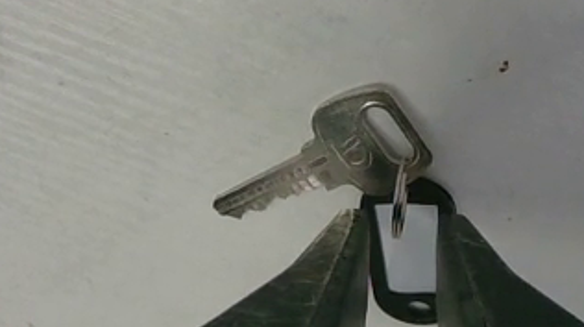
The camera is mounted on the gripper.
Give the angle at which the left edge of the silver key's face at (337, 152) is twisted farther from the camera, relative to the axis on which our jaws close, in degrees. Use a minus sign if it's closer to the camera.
5

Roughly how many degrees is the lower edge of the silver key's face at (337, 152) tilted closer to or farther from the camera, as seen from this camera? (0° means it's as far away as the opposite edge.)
38 degrees farther

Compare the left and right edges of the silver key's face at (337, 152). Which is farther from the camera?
Left

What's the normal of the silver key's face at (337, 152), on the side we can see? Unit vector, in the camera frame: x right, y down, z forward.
x=-0.21, y=0.62, z=-0.75

